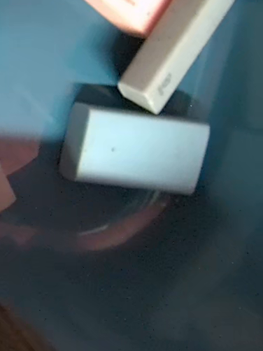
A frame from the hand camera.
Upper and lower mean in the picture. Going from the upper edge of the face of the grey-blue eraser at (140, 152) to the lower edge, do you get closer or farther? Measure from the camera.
farther
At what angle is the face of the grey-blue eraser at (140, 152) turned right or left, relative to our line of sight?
42 degrees right
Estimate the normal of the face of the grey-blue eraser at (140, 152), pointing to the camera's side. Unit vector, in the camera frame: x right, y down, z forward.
x=0.62, y=0.35, z=-0.71
